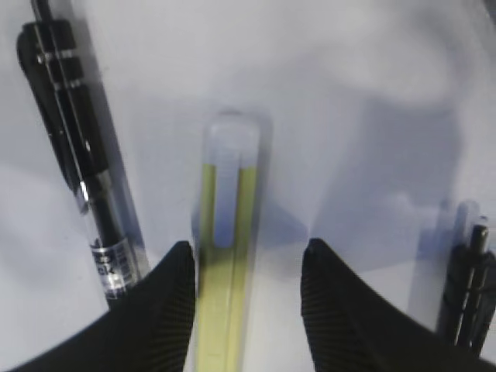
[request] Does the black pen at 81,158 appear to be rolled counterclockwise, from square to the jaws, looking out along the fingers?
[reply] yes
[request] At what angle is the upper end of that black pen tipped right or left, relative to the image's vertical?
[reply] 18 degrees left
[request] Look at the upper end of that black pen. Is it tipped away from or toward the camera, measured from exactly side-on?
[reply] toward
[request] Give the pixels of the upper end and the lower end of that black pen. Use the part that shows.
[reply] 31,0 and 125,299
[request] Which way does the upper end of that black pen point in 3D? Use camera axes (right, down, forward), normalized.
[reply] (-0.15, -0.92, -0.37)
